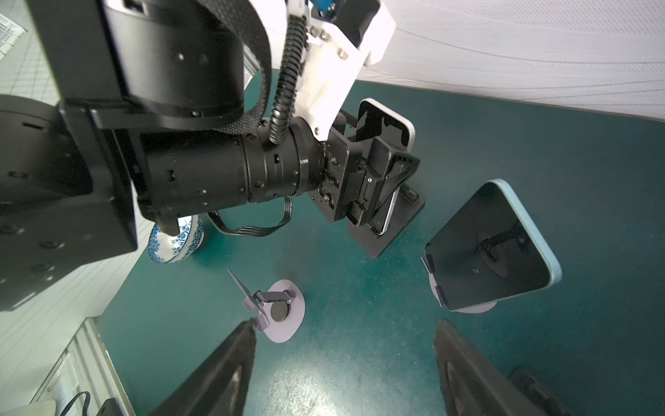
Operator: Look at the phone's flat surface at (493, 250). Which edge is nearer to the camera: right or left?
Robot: right
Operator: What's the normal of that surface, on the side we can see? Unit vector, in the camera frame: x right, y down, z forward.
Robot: [-0.98, 0.18, -0.10]
